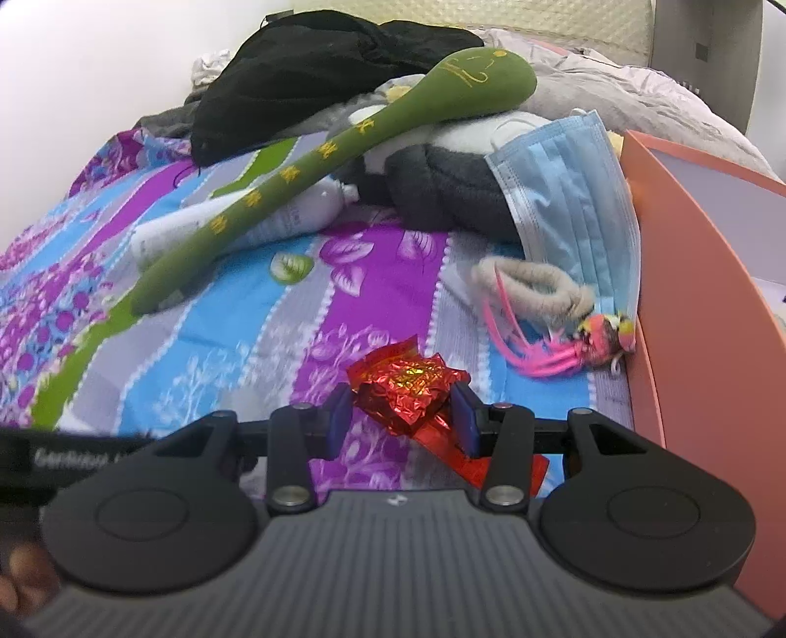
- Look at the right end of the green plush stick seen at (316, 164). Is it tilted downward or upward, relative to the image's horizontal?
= up
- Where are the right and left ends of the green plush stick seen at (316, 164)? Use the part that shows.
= (526, 59) and (130, 310)
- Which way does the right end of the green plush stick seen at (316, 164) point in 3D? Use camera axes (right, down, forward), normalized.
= x=0.84, y=-0.55, z=-0.01
